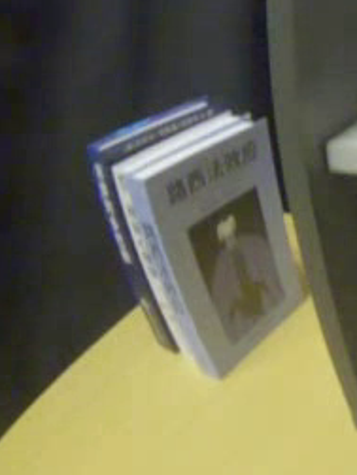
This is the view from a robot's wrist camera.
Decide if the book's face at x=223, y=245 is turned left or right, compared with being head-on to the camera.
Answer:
right
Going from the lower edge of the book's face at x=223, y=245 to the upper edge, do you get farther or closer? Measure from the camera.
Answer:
closer
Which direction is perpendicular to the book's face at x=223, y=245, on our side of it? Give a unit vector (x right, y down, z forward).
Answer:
x=0.59, y=0.16, z=-0.79
